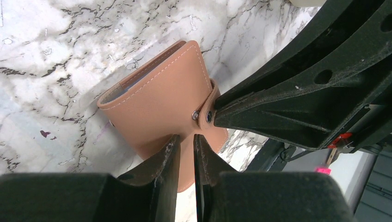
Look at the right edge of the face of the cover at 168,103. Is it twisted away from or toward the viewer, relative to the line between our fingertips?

Away

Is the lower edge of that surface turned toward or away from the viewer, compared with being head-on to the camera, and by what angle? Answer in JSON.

{"direction": "away", "degrees": 18}

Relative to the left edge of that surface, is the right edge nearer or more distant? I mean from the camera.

More distant

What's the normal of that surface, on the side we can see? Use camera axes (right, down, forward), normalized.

[0.64, 0.30, -0.71]

